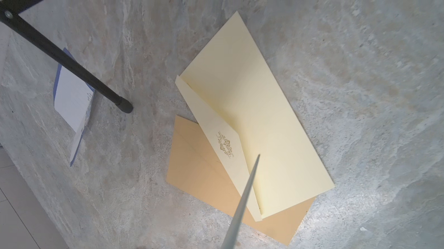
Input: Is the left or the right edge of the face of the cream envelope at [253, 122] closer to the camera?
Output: right
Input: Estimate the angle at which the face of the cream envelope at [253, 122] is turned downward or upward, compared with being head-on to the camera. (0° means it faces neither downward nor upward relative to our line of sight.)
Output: down by 5°
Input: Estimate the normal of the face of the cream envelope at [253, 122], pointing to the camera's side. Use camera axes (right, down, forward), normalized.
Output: [-0.38, 0.09, -0.92]
